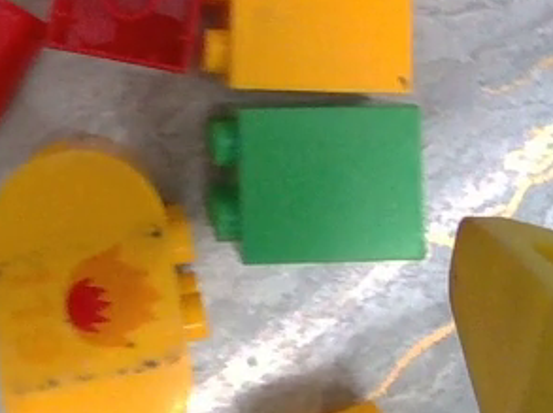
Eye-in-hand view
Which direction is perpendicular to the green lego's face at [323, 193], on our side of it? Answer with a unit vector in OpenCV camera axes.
[0.17, 0.16, -0.97]

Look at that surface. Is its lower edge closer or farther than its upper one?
Farther.

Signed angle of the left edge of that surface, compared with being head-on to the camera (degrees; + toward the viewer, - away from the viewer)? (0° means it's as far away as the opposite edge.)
14

